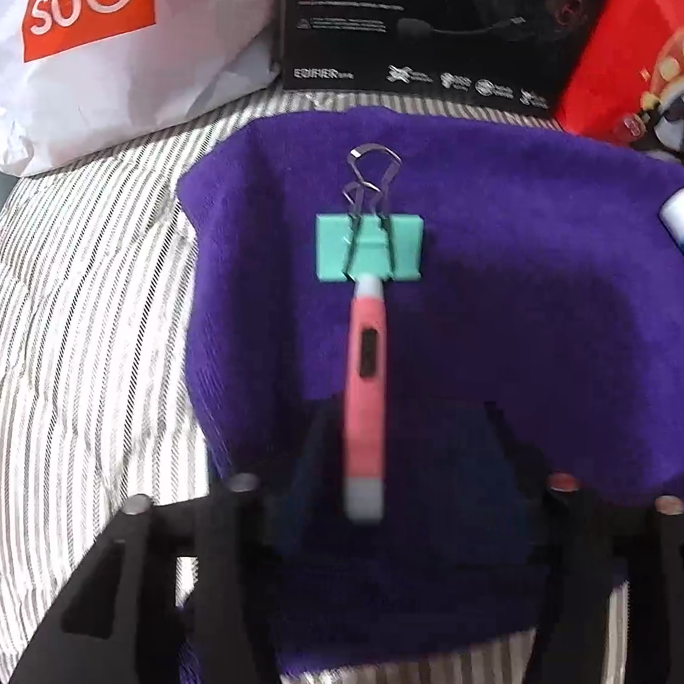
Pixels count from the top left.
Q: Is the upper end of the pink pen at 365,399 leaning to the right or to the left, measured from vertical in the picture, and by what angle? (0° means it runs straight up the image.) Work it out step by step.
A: Ends: upper 369,275; lower 363,523
Result: right by 2°
